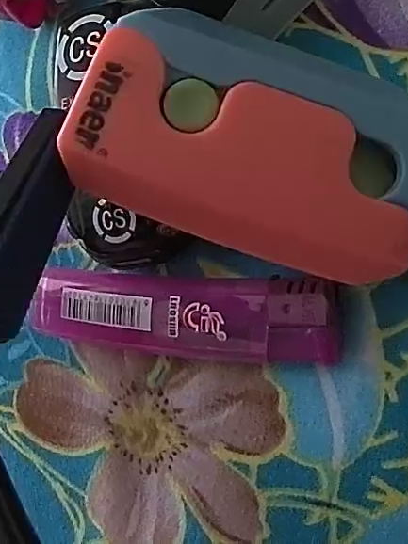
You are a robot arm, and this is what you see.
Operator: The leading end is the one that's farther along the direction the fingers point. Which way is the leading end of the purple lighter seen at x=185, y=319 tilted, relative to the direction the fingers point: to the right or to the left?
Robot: Left
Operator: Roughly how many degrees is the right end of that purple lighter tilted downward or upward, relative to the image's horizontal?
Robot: Down by 5 degrees
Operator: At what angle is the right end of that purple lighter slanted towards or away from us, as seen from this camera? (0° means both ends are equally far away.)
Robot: Towards by 30 degrees
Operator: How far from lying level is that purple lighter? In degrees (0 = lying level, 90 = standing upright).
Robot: 1 degree
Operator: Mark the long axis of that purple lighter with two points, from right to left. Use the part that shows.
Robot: x=343, y=323 and x=29, y=298
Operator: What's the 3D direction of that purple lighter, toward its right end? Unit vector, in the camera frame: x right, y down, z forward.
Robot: x=0.90, y=0.02, z=-0.44
